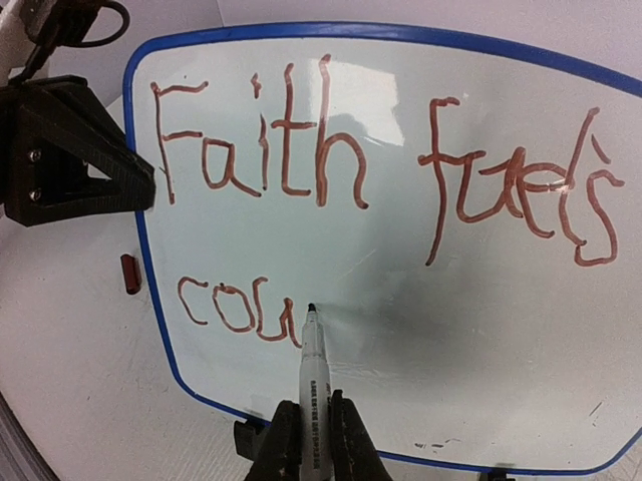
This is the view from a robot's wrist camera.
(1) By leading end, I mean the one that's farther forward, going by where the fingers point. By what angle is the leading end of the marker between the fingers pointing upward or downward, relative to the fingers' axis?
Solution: Downward by 4°.
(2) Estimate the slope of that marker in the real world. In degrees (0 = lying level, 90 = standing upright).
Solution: 34°.
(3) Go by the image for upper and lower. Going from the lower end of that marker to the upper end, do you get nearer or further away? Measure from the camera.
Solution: Further away.
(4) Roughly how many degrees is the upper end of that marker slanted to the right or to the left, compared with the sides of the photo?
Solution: To the left by 1°.
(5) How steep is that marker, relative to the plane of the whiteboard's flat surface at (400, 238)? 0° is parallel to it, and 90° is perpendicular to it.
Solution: 71°.
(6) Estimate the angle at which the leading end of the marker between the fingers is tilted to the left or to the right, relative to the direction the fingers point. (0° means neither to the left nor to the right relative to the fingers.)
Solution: To the left by 1°.
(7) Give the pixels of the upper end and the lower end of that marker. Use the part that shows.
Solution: (312, 304) and (316, 480)
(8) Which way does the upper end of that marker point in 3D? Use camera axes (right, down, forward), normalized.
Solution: x=-0.03, y=-0.38, z=0.92
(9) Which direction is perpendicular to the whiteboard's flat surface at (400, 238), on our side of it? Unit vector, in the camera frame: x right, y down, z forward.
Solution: x=-0.29, y=0.40, z=-0.87
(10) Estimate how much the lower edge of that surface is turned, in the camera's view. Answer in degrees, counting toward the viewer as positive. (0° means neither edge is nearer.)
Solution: -24
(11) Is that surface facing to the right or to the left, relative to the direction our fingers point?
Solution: To the left.
